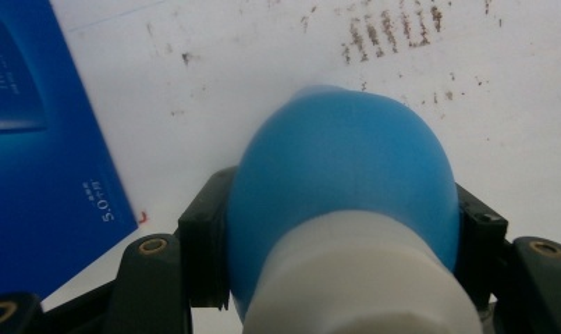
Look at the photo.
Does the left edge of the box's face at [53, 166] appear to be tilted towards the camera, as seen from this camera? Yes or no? yes
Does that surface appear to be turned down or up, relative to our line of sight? up
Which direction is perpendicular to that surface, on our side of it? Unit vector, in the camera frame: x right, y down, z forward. (0.96, -0.21, -0.16)
